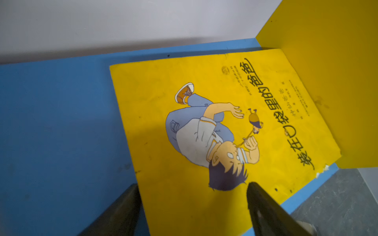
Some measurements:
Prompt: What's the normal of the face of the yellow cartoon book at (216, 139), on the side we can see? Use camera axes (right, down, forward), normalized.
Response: (0.24, -0.35, -0.91)

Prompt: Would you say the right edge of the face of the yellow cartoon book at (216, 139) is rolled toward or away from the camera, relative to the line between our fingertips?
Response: away from the camera

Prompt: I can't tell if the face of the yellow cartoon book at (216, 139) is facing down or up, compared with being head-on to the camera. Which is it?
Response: up

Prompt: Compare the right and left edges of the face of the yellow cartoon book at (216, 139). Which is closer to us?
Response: the left edge

